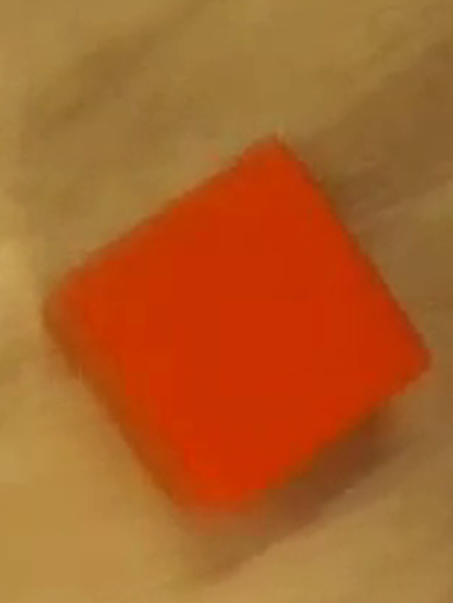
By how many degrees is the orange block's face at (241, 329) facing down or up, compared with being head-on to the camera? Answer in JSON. {"direction": "up", "degrees": 5}
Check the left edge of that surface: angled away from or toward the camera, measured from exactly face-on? toward
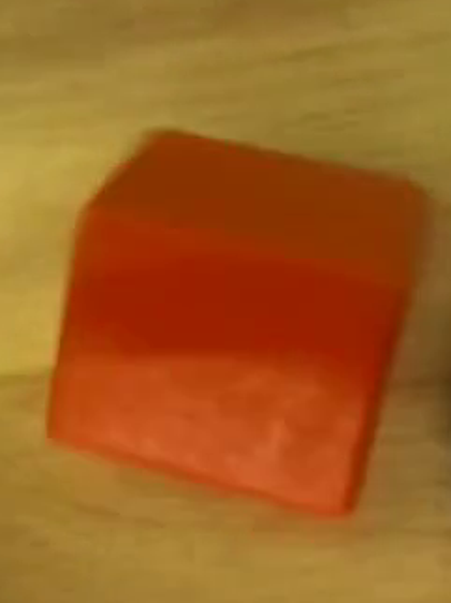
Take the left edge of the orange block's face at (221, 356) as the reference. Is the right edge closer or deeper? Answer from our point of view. closer
